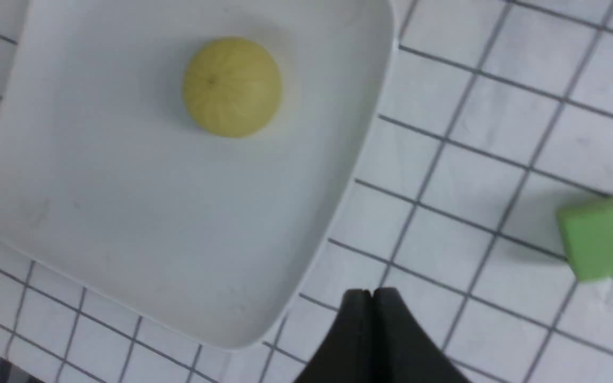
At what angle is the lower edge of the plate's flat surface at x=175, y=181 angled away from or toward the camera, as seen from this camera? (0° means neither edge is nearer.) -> away by 4 deg
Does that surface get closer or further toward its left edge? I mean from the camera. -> further
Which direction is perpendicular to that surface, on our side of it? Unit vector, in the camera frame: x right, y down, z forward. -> [-0.31, 0.07, -0.95]
